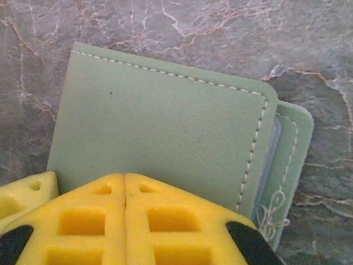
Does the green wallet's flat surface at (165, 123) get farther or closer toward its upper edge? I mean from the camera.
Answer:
closer
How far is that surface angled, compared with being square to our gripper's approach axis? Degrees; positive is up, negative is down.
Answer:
25
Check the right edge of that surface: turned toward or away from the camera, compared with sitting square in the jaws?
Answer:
toward the camera
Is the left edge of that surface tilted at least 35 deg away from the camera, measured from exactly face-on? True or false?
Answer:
false
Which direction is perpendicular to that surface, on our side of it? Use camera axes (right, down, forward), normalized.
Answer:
x=-0.31, y=0.19, z=-0.93
